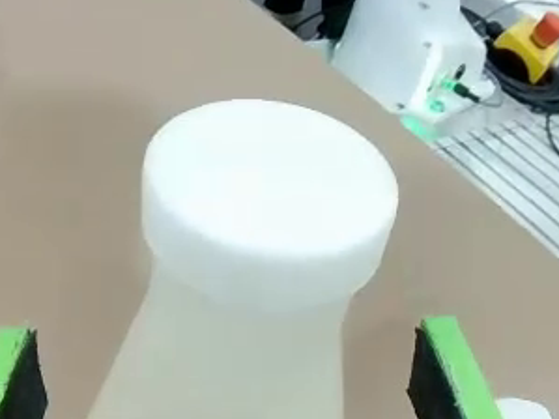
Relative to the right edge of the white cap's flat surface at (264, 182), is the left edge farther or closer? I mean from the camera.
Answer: Closer
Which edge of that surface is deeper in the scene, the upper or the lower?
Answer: Upper
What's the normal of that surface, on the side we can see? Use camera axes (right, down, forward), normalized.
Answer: (0.17, -0.76, -0.62)
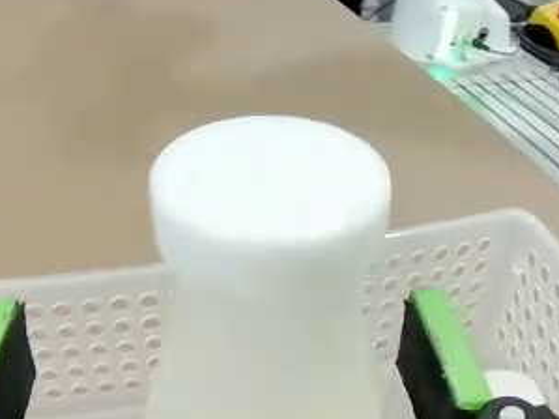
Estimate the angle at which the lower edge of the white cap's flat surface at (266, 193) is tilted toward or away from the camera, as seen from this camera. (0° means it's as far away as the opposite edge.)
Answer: 55° toward
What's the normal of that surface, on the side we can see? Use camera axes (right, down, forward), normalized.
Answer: (0.04, -0.80, -0.59)
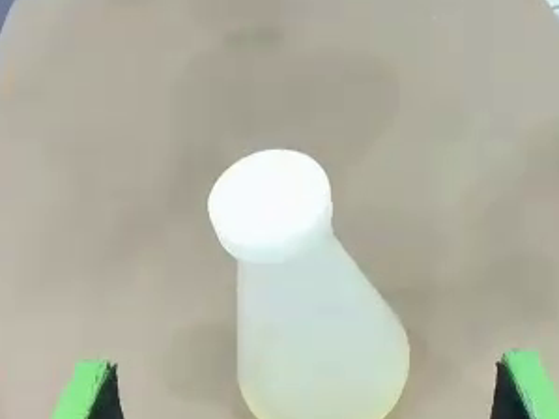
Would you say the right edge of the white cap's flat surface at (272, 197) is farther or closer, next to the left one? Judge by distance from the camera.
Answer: Closer
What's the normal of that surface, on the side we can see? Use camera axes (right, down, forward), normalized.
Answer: (-0.18, -0.65, -0.73)
